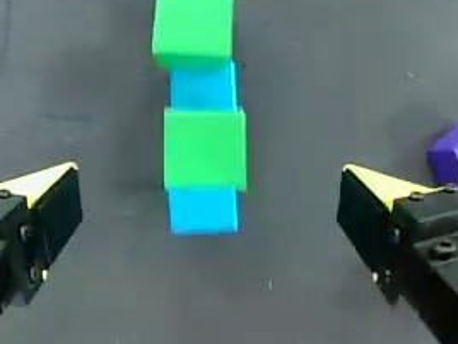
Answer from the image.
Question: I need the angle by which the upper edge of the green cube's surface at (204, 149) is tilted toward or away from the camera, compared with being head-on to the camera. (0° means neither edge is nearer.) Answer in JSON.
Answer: {"direction": "none", "degrees": 0}

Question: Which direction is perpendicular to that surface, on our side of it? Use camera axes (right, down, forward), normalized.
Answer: x=0.06, y=0.06, z=-1.00

